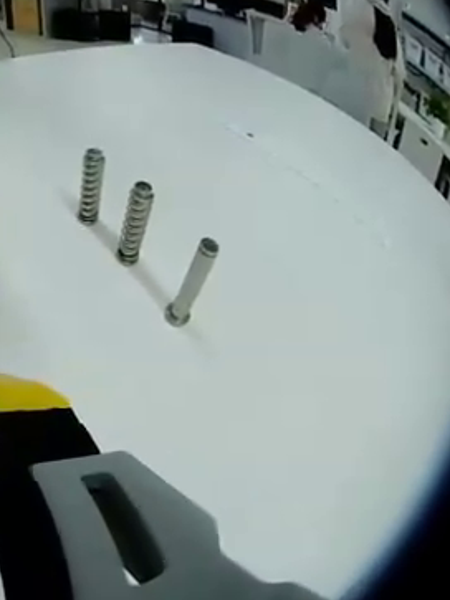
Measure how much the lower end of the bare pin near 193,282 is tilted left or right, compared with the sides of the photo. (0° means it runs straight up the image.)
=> left by 26 deg
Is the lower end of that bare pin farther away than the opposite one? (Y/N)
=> Y
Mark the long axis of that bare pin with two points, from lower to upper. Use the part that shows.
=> 171,324 and 213,239
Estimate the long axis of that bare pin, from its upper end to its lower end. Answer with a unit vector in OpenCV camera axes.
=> (-0.41, 0.61, 0.68)
